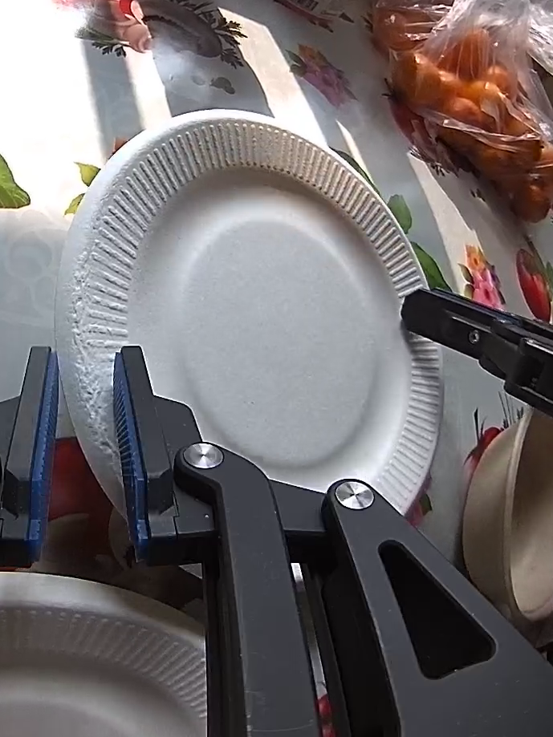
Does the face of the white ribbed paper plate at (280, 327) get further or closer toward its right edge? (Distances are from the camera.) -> further
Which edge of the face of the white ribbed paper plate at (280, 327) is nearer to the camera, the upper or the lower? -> lower
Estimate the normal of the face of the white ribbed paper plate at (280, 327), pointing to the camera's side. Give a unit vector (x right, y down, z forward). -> (0.63, -0.17, -0.75)
